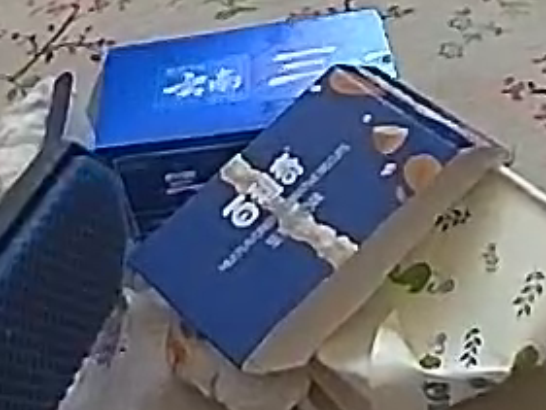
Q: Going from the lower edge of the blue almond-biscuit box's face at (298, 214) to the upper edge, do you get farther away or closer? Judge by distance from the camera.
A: farther away
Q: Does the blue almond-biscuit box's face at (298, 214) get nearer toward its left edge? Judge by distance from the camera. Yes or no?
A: no
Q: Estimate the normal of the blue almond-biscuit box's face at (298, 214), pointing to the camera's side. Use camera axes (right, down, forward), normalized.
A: [-0.32, -0.50, -0.80]
